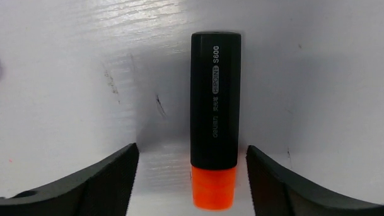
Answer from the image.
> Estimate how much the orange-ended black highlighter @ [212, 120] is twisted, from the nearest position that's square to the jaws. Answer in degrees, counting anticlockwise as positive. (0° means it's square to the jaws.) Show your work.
Ends: upper [212, 31]; lower [212, 210]
Axis, lower to upper (right, down, forward): [-0.03, -0.94, -0.33]
Fingers: [0.04, -0.74, 0.67]
Result: 2
